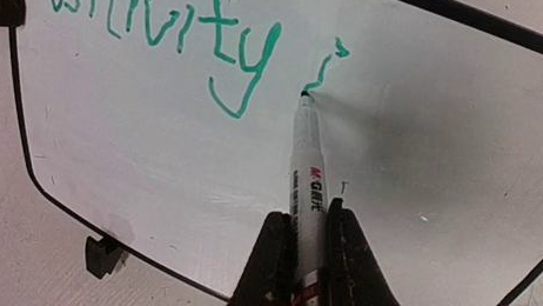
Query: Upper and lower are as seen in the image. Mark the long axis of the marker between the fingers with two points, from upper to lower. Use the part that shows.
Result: [305, 91] and [311, 305]
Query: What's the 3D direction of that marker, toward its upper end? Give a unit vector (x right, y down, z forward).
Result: (0.06, -0.58, 0.82)
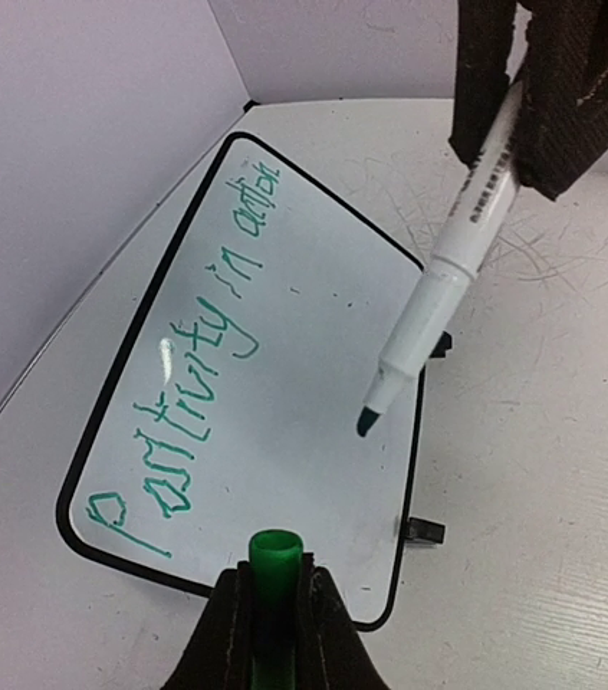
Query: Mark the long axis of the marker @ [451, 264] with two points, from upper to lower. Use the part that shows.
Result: [529, 86] and [362, 436]
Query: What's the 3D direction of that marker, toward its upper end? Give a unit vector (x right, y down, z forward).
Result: (0.44, -0.88, -0.15)
